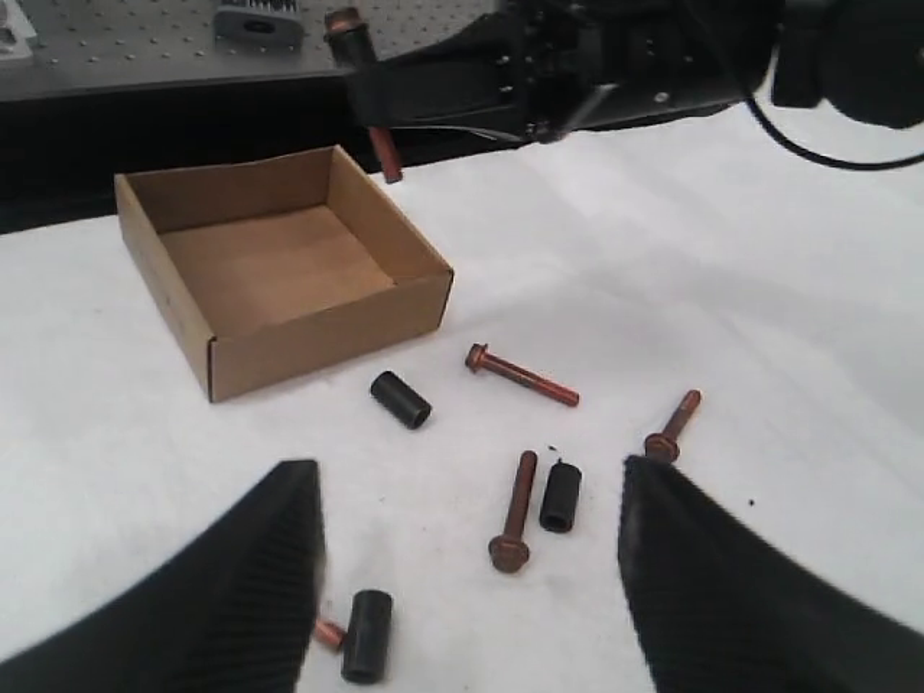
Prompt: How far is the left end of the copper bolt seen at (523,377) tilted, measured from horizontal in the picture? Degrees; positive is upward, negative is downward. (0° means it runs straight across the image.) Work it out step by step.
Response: Ends: left (469,352); right (579,401)
Result: 24

